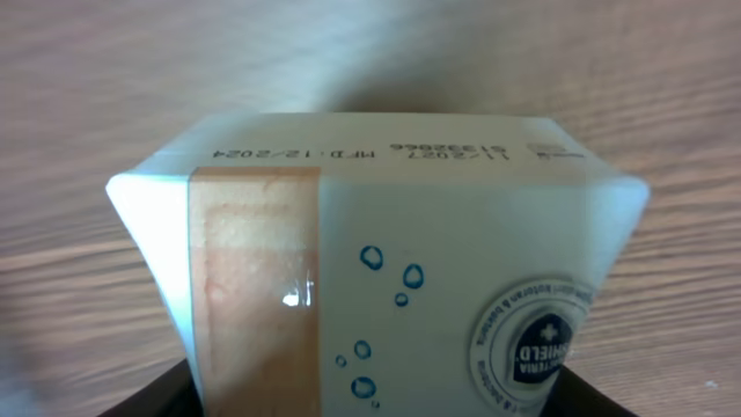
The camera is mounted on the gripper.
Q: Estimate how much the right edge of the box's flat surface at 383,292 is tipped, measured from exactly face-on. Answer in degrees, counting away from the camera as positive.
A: -2
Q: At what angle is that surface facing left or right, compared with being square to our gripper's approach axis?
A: Left by 3°
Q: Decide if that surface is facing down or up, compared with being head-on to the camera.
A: Down
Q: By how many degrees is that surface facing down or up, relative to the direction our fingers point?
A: Up by 10°
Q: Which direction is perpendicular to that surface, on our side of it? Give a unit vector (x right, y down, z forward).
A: x=-0.06, y=0.26, z=-0.96
